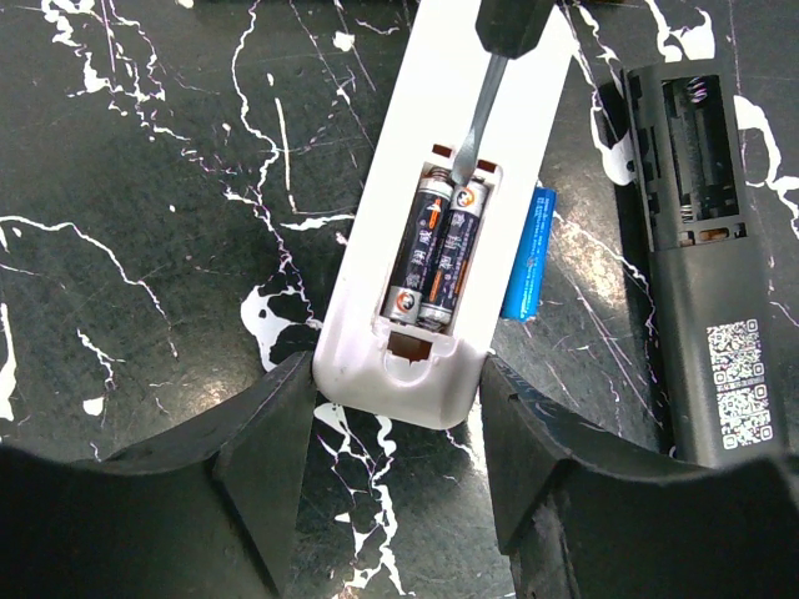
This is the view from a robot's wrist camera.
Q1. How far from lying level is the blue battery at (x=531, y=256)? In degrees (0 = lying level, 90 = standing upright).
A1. 2 degrees

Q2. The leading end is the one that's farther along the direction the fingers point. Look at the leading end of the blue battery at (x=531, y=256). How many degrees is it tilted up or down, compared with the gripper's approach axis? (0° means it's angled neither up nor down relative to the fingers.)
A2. up by 41 degrees

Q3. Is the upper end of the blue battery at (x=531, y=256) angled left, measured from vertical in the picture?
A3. no

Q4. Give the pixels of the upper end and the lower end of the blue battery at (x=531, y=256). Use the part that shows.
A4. (x=546, y=189) and (x=517, y=320)

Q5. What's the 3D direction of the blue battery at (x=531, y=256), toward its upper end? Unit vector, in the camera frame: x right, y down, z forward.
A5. (0.22, -0.98, 0.00)

